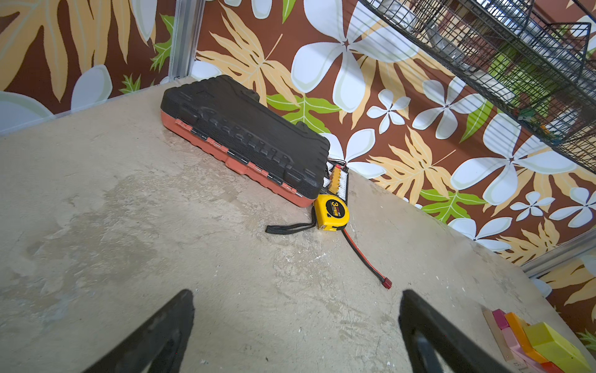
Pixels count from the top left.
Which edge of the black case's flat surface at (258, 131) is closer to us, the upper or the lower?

Lower

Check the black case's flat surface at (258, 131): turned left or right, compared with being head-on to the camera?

Right

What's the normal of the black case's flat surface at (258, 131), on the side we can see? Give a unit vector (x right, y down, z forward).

(0.46, -0.70, -0.55)

